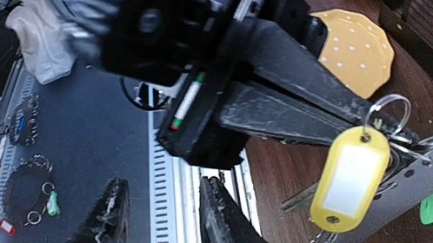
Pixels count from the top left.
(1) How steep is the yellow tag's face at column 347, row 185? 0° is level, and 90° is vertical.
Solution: 48 degrees.
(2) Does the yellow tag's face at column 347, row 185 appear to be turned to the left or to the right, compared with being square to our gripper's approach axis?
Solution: Left.
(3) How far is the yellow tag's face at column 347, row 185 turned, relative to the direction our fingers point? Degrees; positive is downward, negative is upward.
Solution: -17
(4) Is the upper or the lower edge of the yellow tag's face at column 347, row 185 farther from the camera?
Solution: The lower edge.
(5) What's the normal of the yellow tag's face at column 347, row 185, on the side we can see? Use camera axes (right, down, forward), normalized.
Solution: (-0.49, 0.34, -0.80)
